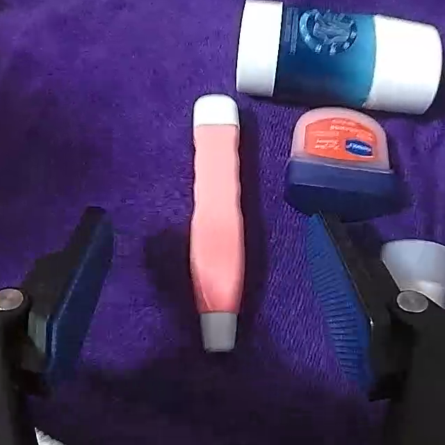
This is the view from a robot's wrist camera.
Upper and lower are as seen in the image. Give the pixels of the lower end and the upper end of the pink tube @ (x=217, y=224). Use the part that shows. (x=220, y=352) and (x=213, y=94)
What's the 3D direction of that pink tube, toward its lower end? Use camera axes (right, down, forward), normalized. x=0.03, y=0.94, z=-0.33
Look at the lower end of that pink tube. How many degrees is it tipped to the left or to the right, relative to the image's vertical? 1 degree right
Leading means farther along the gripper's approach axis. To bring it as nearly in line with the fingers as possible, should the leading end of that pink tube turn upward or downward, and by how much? Turn it 41 degrees down
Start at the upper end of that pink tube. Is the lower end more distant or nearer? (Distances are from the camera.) Nearer
